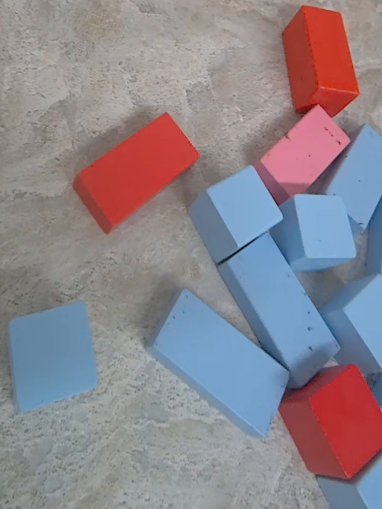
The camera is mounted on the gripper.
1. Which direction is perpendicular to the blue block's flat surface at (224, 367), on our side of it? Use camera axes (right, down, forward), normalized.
[0.33, -0.22, -0.92]
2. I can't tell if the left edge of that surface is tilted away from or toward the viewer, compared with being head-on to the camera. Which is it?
Toward
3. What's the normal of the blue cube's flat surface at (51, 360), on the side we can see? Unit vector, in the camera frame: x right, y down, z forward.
[0.30, -0.20, -0.93]
